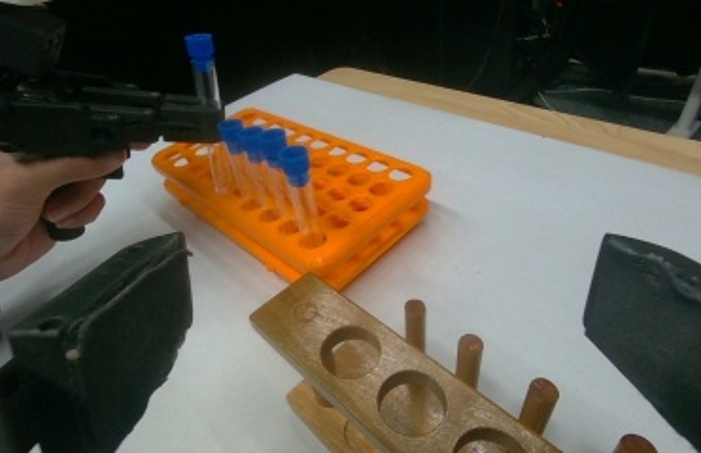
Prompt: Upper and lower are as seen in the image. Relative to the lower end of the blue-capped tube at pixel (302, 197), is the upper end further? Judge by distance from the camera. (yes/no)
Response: no

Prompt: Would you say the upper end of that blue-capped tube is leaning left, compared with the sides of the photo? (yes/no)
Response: yes

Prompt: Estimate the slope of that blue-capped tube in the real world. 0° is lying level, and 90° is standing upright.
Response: 85°

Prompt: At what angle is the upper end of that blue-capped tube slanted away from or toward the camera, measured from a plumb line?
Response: toward the camera by 5°

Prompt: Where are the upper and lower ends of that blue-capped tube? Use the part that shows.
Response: (290, 146) and (313, 246)

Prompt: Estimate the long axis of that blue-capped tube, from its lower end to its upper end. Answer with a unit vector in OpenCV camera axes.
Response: (-0.09, -0.71, -0.70)

